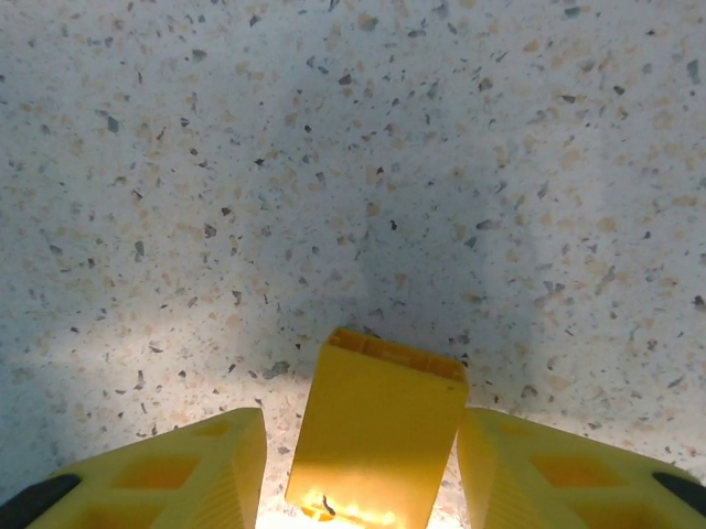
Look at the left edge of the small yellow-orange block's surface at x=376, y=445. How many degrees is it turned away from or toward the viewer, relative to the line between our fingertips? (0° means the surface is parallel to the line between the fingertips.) away by 8 degrees
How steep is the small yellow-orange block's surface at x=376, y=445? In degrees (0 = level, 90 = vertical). 2 degrees
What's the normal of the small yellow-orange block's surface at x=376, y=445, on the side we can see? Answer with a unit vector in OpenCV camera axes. [-0.15, 0.06, -0.99]
